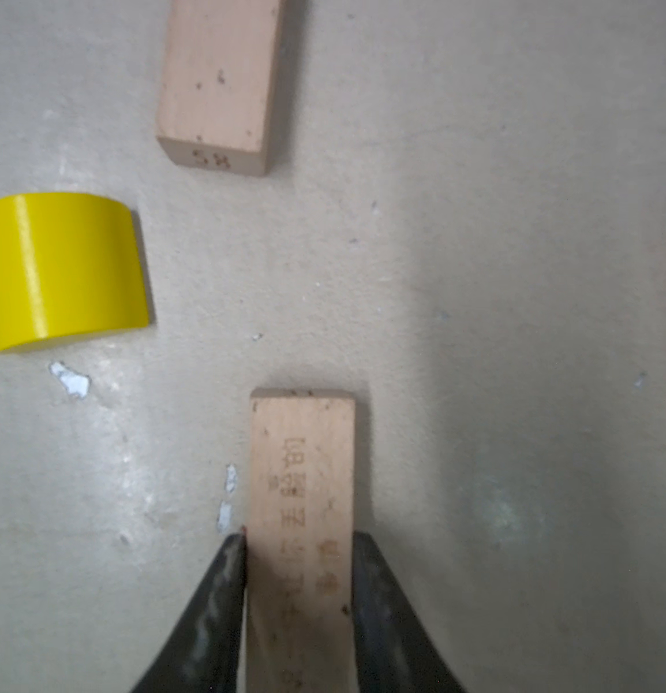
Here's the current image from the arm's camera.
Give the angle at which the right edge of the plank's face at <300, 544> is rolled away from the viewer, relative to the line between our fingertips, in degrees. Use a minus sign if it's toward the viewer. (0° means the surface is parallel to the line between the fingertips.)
1
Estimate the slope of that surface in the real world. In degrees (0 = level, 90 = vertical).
3°
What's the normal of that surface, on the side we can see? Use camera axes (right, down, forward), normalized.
x=0.11, y=-0.02, z=-0.99
